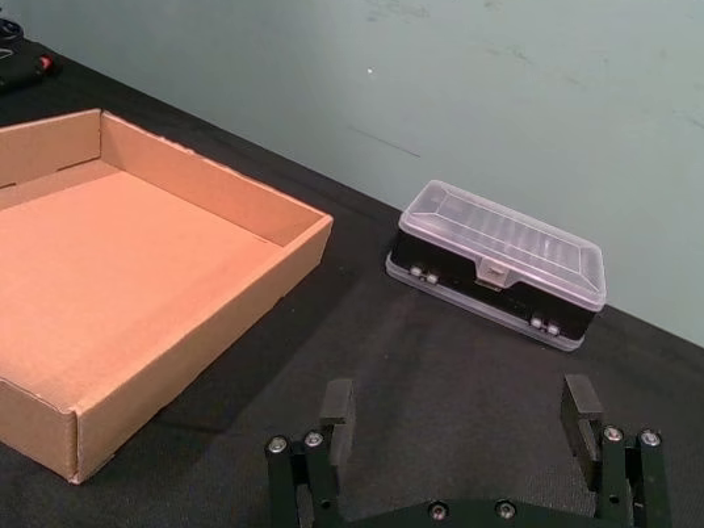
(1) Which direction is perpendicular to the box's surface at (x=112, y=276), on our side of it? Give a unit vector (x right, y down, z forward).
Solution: (0.24, -0.78, -0.57)
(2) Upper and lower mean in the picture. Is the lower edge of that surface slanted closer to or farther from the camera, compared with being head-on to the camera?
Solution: Closer.
